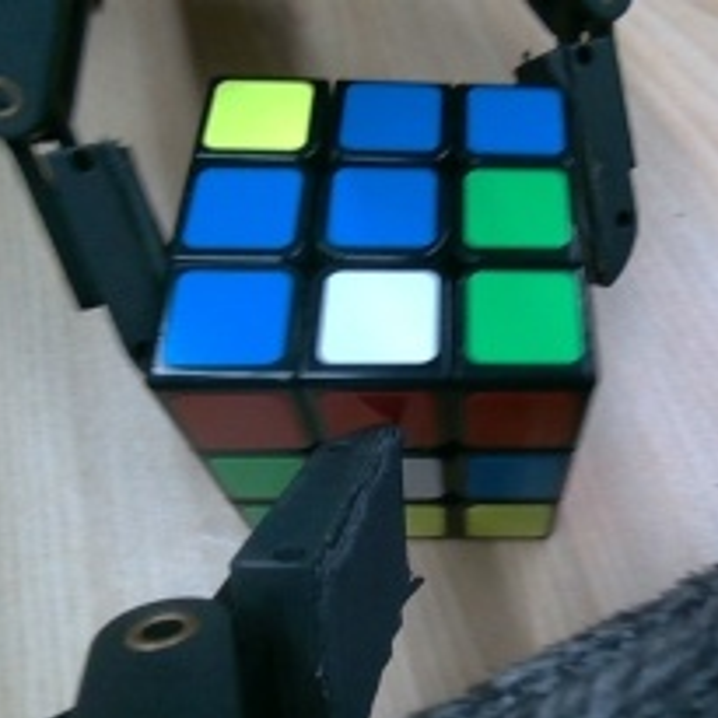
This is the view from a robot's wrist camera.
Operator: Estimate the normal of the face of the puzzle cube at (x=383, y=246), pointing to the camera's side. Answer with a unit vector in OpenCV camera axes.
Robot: x=-0.13, y=-0.51, z=-0.85
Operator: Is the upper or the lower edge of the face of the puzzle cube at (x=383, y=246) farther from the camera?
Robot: Upper.
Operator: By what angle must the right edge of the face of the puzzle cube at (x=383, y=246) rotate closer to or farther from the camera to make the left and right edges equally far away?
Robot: Turn it 7 deg farther from the camera.
